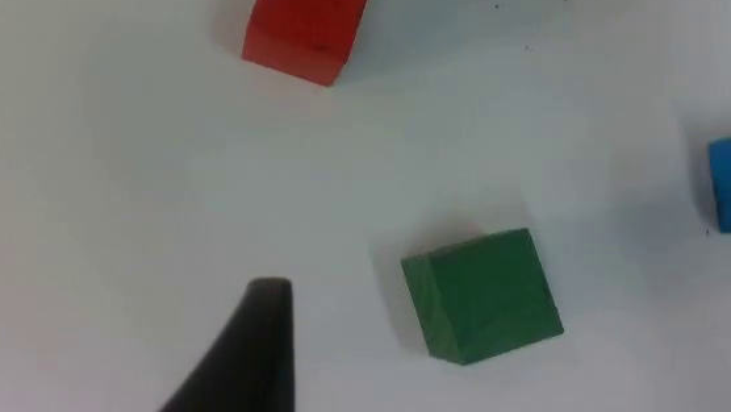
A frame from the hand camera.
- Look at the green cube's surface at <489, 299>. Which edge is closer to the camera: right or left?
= Left.
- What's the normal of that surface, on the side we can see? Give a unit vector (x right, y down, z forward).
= [0.18, -0.13, -0.97]
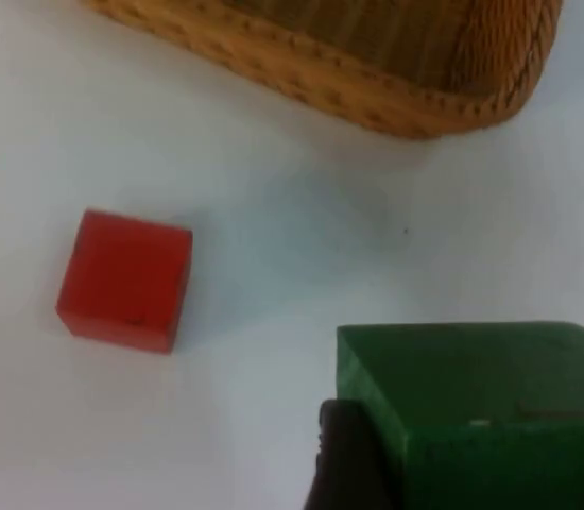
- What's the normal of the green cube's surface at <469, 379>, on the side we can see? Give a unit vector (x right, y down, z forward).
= [-0.04, -0.98, -0.18]
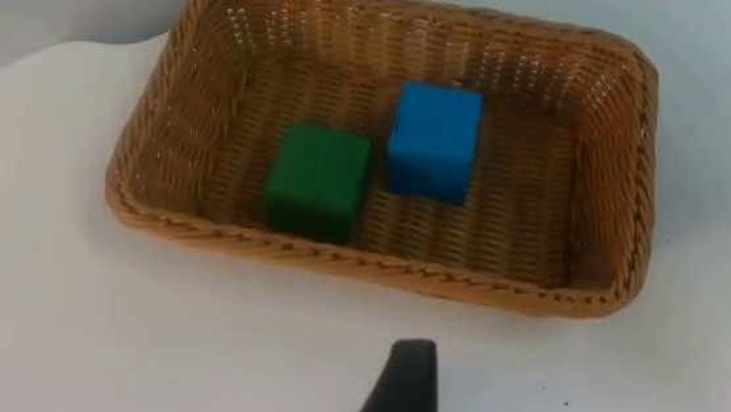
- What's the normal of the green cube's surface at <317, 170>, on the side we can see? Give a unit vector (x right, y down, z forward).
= [0.01, -0.48, -0.88]
